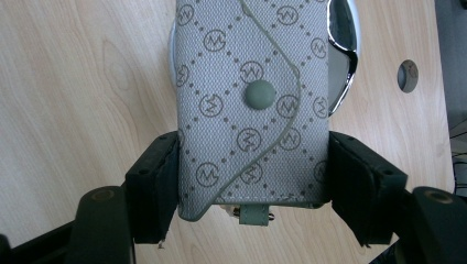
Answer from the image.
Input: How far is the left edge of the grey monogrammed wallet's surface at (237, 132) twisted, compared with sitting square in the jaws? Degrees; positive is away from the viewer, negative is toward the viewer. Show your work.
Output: Normal (right, down, forward): [0.03, 0.03, -1.00]
Line between the fingertips: [1.00, 0.01, 0.01]
Result: -1
